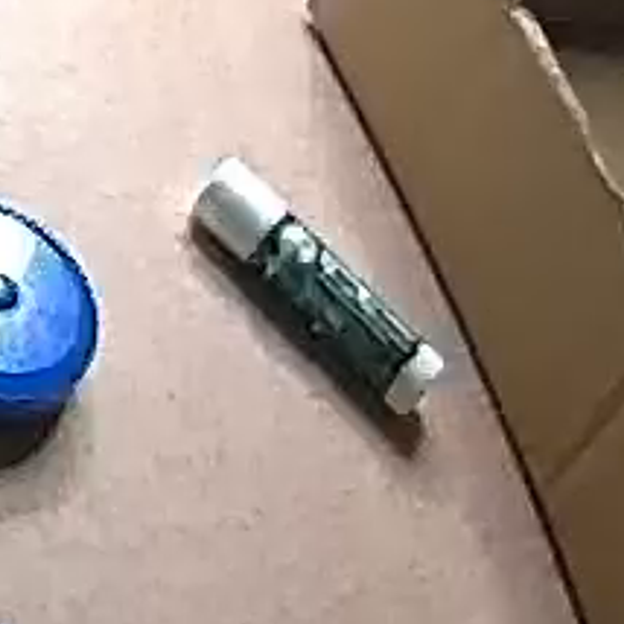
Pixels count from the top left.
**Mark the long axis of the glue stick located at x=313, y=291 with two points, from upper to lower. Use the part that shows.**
x=201, y=180 and x=421, y=405

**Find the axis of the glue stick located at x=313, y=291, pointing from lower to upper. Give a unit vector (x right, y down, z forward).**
x=-0.73, y=-0.69, z=0.01

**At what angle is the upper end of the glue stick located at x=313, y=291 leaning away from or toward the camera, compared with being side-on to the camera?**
away by 1 degree

